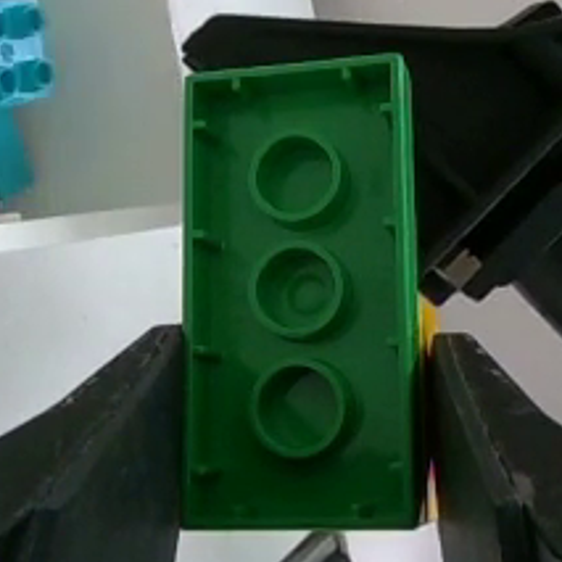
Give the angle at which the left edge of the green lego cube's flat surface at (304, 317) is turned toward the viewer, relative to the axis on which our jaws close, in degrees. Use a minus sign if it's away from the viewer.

-10

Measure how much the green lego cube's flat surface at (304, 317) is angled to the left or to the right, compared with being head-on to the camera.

Left by 14 degrees.

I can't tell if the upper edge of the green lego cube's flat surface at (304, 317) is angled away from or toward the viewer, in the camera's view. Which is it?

Away.

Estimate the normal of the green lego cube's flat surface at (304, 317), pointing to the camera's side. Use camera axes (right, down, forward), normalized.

[-0.25, -0.25, -0.94]

